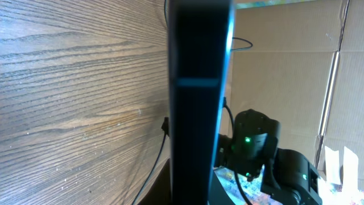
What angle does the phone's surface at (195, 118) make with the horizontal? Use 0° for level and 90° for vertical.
62°.
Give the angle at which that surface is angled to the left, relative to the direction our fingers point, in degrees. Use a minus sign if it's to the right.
1
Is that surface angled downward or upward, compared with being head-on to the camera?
Downward.
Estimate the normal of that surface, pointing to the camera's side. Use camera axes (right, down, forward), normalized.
[-0.03, 0.43, -0.90]
